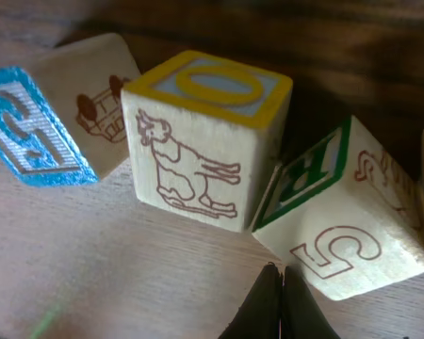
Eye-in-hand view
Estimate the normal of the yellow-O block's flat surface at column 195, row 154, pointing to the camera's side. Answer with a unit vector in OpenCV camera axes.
(-0.39, 0.54, -0.74)
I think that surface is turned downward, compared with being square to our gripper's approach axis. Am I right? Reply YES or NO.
YES
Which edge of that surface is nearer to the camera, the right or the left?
Right.
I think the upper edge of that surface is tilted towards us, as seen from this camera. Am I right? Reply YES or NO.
YES
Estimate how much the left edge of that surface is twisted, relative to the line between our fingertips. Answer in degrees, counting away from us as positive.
12
